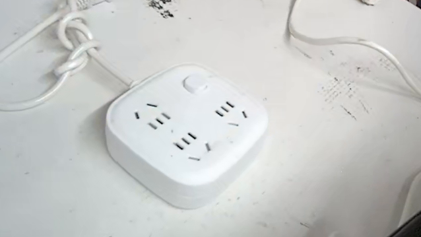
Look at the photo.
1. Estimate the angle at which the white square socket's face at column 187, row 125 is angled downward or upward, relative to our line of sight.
upward by 41°
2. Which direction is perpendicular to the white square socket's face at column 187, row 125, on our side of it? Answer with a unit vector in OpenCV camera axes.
[0.10, -0.66, -0.74]
